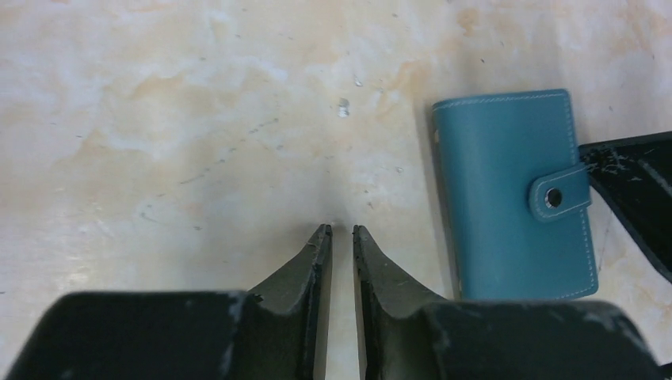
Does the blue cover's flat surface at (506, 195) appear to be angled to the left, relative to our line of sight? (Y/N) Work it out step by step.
Normal (right, down, forward): x=0.22, y=-0.03, z=-0.98
Result: N
